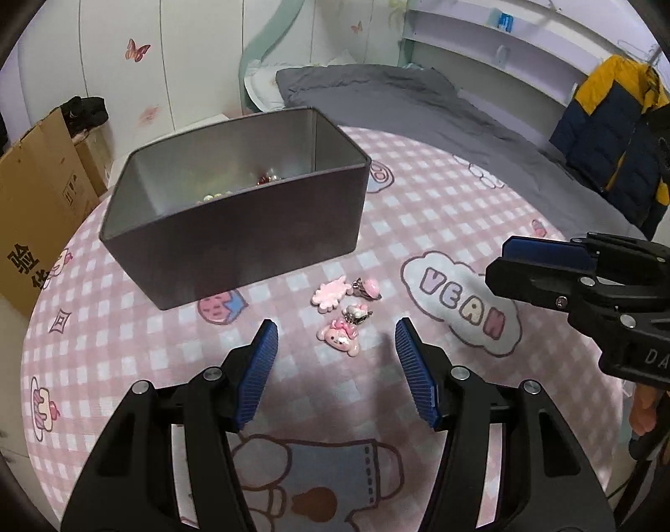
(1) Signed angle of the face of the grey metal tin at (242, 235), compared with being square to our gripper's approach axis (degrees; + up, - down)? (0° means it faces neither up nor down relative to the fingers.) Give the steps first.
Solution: Normal (right, down, forward): x=0.40, y=0.75, z=-0.52
Fingers: x=0.00, y=-0.29, z=0.96
Result: -38
